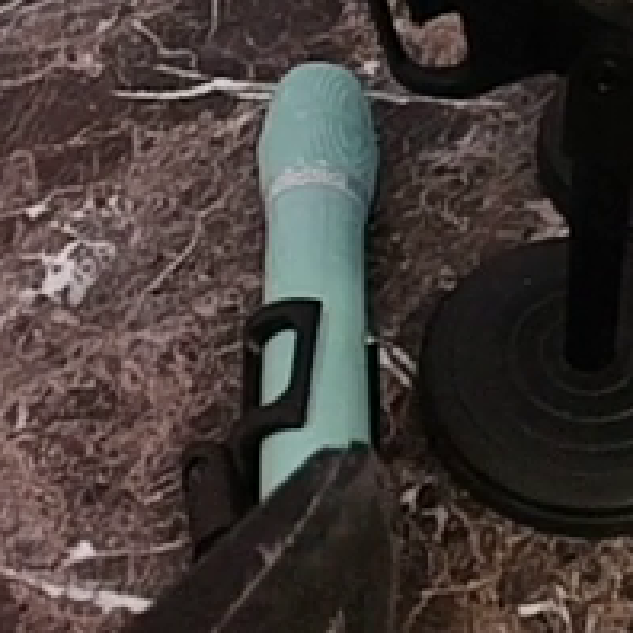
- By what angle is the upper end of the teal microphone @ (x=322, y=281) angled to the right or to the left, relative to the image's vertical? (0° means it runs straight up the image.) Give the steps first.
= Ends: upper (x=313, y=64); lower (x=340, y=496)
Result: To the left by 4°
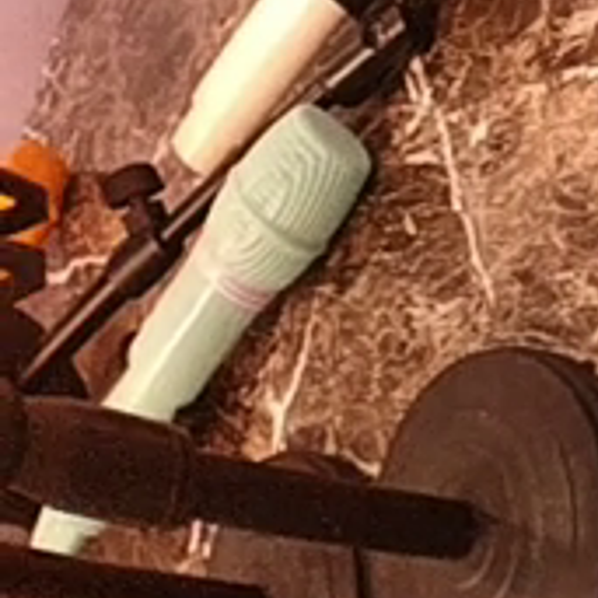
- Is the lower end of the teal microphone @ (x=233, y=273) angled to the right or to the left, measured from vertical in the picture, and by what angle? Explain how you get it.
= Ends: lower (x=128, y=425); upper (x=343, y=126)
Result: To the left by 36°
